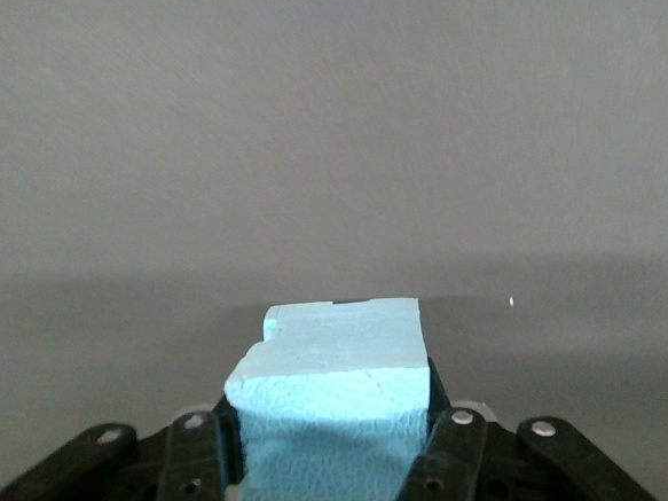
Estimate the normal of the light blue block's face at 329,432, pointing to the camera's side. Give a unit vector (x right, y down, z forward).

[-0.06, 0.17, -0.98]

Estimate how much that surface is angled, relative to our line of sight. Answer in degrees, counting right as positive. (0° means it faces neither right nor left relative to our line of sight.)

-4

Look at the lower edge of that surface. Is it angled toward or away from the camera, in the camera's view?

Away from the camera.

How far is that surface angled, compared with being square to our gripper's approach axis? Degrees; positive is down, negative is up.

2

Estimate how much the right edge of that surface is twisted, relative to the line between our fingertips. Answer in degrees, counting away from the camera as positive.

2

